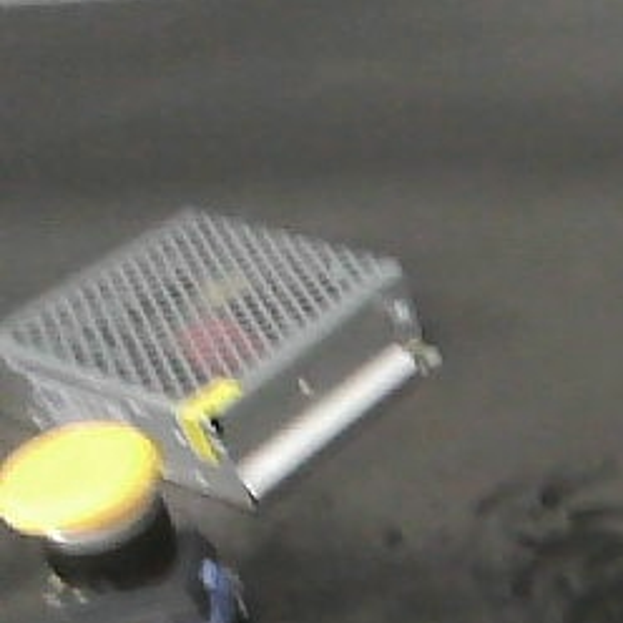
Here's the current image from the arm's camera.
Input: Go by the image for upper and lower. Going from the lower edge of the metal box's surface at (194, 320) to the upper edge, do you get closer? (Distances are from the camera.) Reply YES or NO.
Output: NO
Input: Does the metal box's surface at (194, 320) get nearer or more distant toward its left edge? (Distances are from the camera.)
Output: more distant
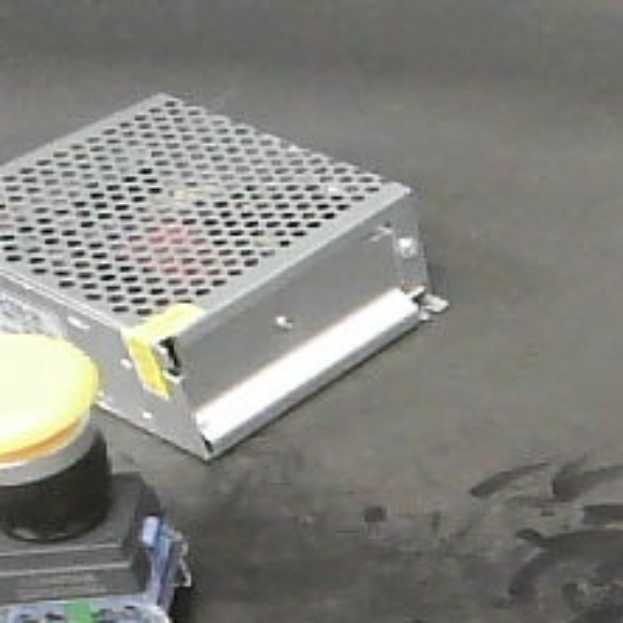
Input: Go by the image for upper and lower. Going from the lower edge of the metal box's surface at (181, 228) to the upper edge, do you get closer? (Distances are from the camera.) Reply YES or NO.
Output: NO
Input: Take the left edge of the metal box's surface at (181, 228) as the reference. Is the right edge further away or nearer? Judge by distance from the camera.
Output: nearer
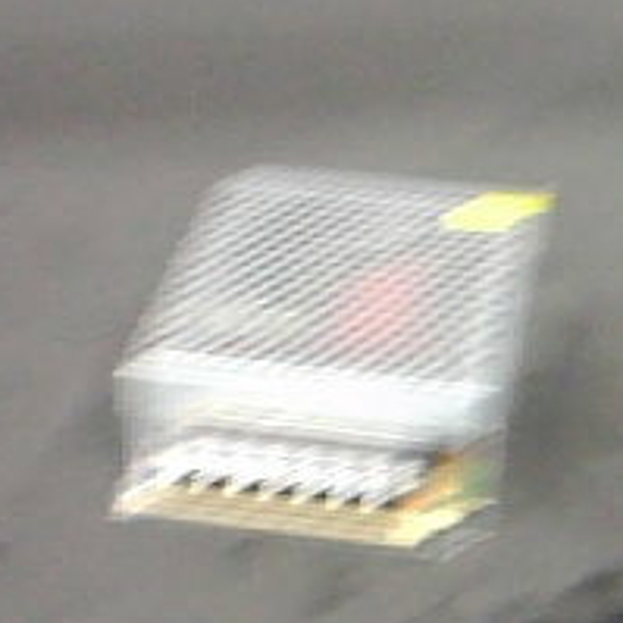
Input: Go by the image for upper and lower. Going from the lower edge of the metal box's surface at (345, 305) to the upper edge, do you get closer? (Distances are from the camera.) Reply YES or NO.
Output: NO
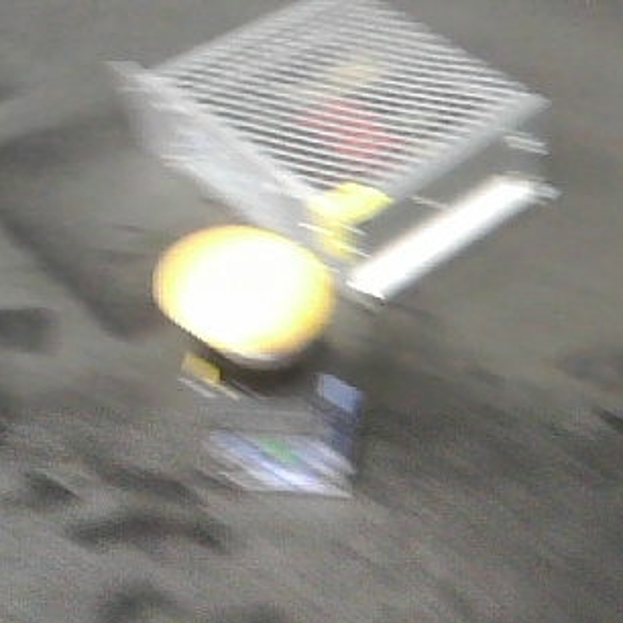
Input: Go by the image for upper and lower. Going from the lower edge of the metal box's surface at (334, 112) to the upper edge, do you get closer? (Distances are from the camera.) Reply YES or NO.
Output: NO
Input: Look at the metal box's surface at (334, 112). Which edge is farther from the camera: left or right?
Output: the left edge
